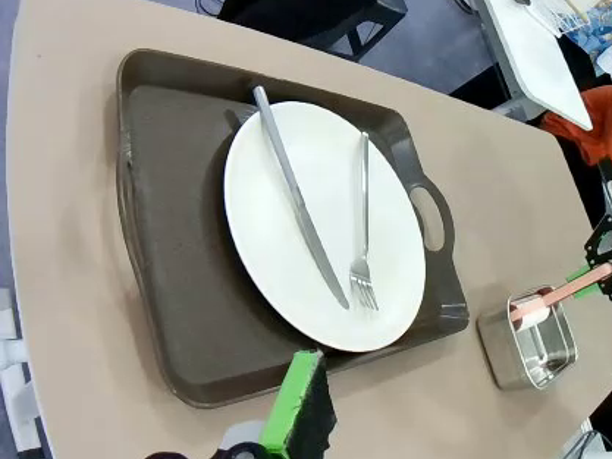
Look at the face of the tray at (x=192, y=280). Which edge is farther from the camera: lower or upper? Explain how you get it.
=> Normal (right, down, forward): (0.57, -0.33, -0.75)
Result: upper
